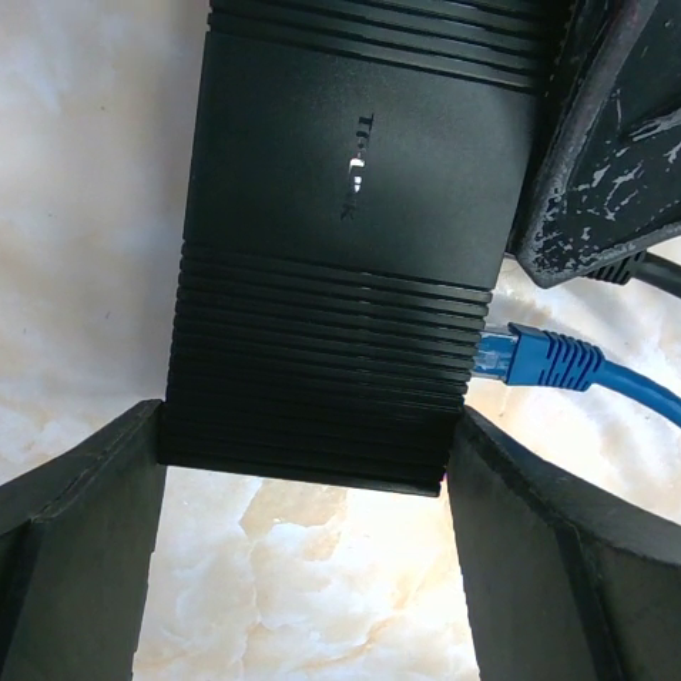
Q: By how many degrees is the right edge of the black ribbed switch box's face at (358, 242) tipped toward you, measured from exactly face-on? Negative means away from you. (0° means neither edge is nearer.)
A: -8
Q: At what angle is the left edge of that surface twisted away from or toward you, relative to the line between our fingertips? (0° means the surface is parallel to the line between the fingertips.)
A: Toward by 3°
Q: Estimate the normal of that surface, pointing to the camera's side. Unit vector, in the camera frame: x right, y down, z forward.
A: [0.11, 0.27, -0.96]
